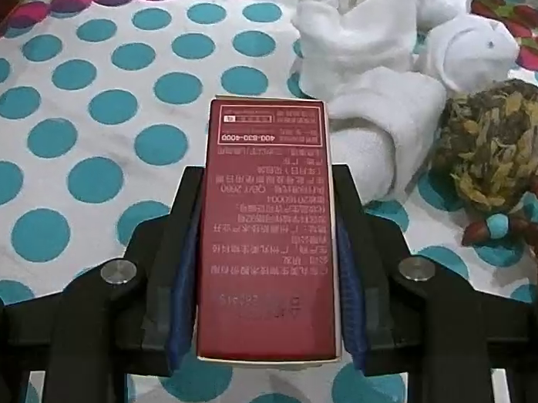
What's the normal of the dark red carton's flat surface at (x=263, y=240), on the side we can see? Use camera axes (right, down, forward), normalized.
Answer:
(0.01, -0.35, -0.94)
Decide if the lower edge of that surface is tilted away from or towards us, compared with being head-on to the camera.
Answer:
towards
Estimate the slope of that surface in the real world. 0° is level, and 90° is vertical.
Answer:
16 degrees
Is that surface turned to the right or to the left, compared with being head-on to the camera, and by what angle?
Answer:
0 degrees
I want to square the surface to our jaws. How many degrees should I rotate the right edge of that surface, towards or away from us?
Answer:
0 degrees
